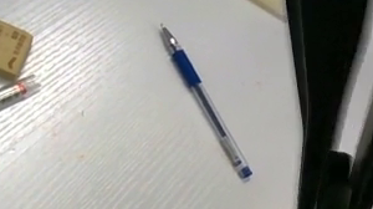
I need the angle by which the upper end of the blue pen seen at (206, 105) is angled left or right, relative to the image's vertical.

left by 29°

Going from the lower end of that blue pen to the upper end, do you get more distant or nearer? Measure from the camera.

more distant

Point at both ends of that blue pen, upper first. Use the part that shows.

(161, 24) and (248, 179)

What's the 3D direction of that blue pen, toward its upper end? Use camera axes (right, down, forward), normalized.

[-0.47, -0.87, 0.18]

